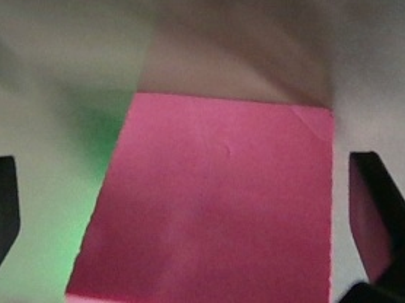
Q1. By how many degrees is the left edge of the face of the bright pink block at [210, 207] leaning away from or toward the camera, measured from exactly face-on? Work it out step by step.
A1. Normal (right, down, forward): [-0.09, -0.57, -0.81]
Result: Away from the camera by 5 deg.

